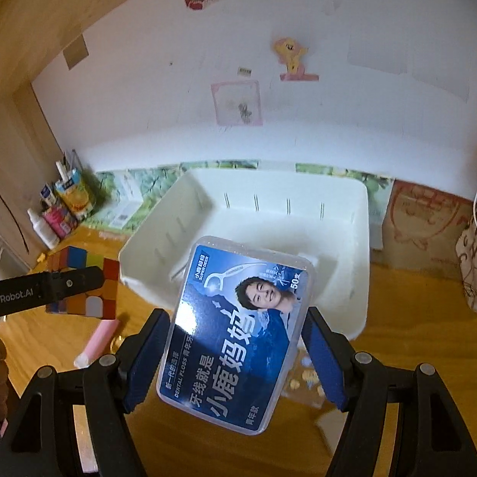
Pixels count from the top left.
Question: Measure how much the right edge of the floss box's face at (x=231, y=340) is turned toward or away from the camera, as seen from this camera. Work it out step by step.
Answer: Normal (right, down, forward): (-0.25, -0.26, -0.93)
Result: toward the camera by 16°

